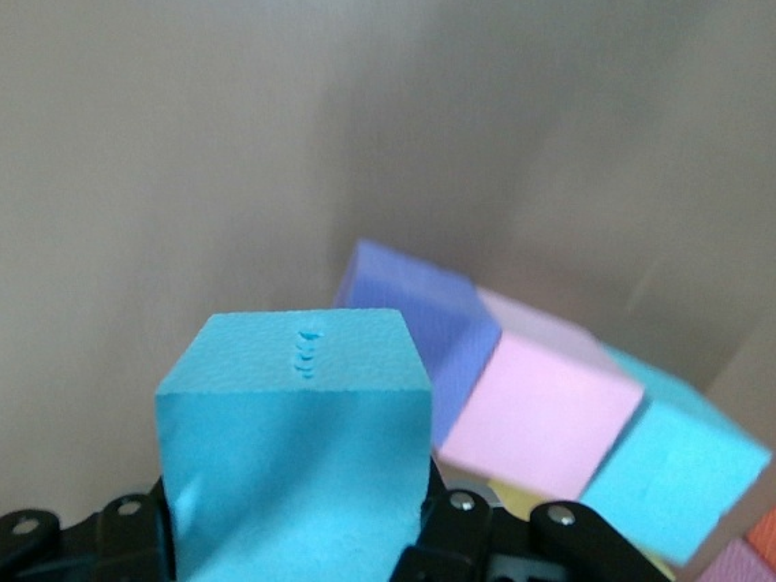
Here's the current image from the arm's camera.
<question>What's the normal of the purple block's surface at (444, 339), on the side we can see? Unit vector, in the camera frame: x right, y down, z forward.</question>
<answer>x=0.06, y=0.32, z=-0.95</answer>
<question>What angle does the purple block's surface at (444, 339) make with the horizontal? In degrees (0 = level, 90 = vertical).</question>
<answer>0 deg</answer>
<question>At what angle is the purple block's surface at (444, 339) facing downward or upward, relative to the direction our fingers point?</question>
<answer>Down by 8 deg</answer>
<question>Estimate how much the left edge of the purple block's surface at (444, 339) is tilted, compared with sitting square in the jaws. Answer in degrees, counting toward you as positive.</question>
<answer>-2</answer>
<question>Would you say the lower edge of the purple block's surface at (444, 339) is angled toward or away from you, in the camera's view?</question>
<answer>Away</answer>
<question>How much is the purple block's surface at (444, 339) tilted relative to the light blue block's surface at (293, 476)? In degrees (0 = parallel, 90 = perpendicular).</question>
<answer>8 deg</answer>
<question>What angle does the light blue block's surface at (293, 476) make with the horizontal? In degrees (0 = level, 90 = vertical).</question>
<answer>8 deg</answer>
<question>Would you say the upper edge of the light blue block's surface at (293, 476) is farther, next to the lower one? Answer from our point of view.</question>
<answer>No</answer>
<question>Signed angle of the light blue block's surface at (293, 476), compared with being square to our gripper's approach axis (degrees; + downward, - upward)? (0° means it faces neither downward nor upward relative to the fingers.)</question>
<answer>2</answer>
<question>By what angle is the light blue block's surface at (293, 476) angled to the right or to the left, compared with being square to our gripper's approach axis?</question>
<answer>Right by 2 deg</answer>
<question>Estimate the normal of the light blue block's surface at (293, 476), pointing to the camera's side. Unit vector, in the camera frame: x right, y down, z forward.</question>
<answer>x=0.13, y=0.21, z=-0.97</answer>
